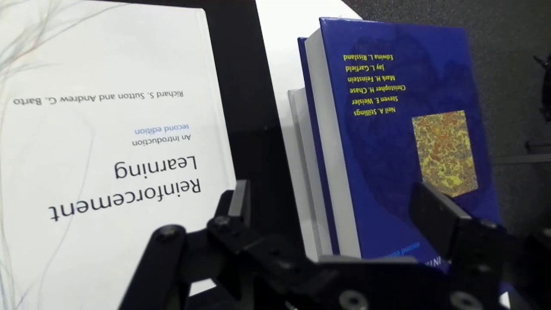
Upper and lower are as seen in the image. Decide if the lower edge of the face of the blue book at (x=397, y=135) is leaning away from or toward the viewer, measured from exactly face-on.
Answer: toward the viewer
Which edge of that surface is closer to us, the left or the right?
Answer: the left edge
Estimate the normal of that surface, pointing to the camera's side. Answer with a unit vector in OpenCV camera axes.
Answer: [0.45, -0.09, -0.89]
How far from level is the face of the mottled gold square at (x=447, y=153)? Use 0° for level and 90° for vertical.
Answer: 1 degree
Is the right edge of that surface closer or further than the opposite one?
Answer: further
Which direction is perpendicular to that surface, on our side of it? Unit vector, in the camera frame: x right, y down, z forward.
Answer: [0.46, -0.09, -0.88]
